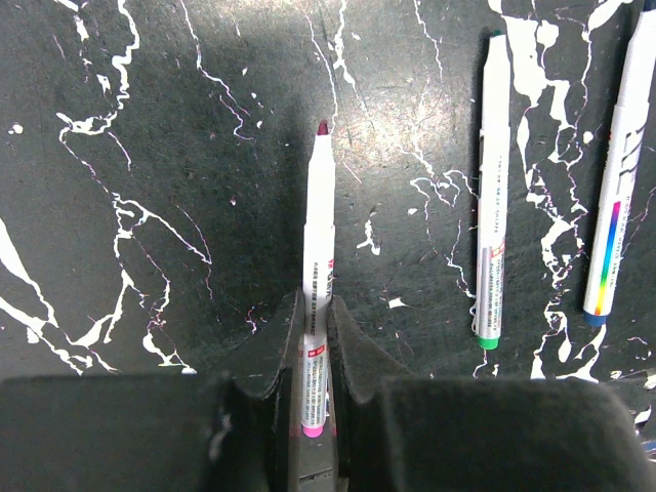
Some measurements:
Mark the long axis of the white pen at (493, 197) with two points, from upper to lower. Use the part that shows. (498, 31) and (486, 349)
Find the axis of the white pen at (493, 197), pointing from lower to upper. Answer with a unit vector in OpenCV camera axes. x=-0.14, y=-0.89, z=-0.43
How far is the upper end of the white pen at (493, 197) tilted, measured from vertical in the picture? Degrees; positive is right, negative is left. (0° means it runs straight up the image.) 2
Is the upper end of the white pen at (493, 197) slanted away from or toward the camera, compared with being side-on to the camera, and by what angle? 23 degrees toward
